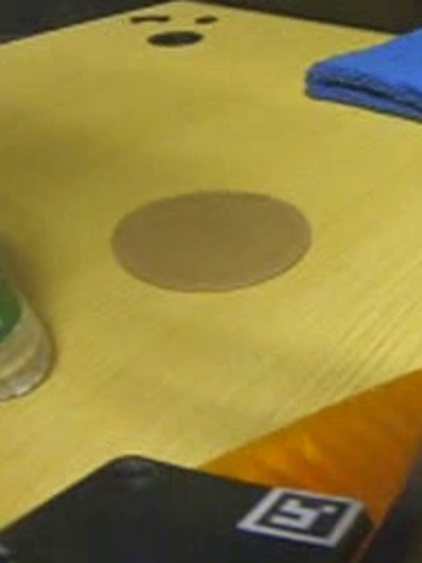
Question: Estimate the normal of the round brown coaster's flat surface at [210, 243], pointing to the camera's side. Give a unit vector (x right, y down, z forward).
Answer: x=-0.16, y=-0.77, z=-0.62

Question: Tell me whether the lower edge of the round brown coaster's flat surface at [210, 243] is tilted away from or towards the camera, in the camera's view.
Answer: towards

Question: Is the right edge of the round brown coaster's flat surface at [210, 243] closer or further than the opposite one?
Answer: closer

